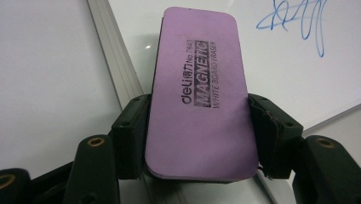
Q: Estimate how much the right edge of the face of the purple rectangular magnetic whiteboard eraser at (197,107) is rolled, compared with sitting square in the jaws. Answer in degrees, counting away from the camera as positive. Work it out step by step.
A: Normal (right, down, forward): (0.12, -0.45, -0.88)
Line between the fingertips: (1.00, 0.00, 0.00)
Result: 7
